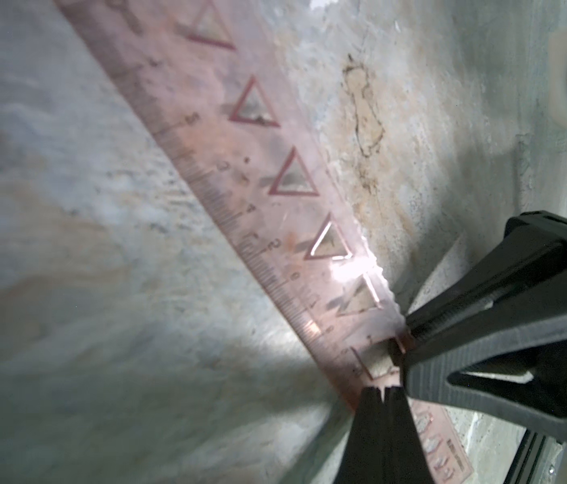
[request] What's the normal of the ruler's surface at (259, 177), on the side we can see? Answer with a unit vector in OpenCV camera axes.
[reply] x=0.41, y=0.06, z=-0.91
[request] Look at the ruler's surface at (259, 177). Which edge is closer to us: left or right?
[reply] The left edge.
